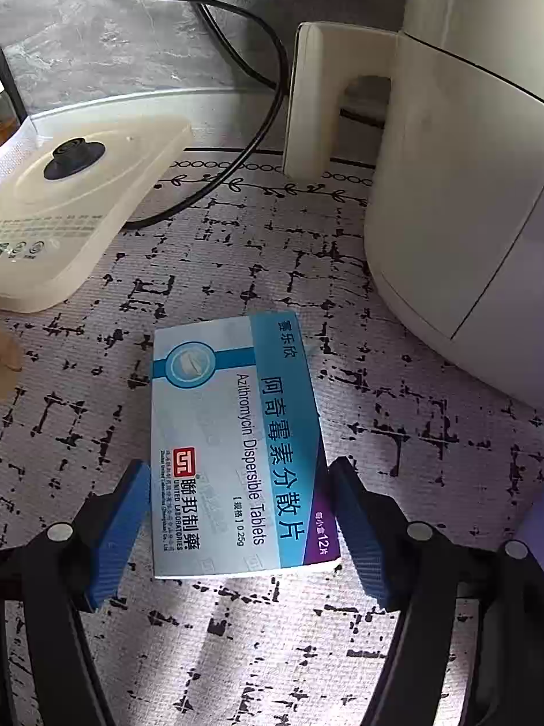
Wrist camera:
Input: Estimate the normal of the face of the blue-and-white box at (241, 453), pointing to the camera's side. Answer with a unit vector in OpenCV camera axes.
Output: [-0.03, -0.52, -0.85]
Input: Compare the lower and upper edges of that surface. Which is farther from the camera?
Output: The upper edge.
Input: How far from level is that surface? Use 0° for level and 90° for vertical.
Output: 4 deg.
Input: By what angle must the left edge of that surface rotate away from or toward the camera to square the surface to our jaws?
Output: Turn it toward the camera by 7 deg.
